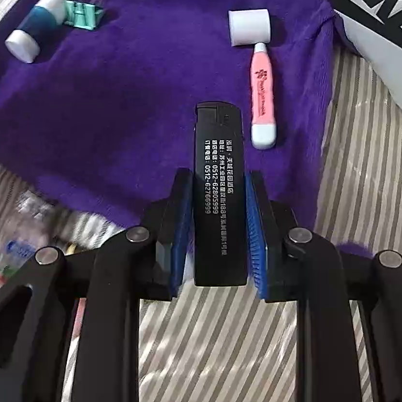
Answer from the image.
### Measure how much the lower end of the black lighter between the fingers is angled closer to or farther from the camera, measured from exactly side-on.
8 deg closer.

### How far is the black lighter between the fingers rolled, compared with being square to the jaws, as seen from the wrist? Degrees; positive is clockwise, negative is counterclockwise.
-2

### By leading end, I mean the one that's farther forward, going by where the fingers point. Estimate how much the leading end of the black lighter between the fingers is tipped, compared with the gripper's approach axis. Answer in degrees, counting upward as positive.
50

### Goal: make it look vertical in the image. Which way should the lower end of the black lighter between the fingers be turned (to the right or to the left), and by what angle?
Turn it 2 deg left.

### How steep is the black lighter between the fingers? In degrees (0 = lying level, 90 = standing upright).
6 deg.

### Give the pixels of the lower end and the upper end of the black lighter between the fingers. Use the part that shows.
221,286 and 216,101

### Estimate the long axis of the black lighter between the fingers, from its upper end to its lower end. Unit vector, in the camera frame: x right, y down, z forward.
[0.01, 0.99, -0.10]

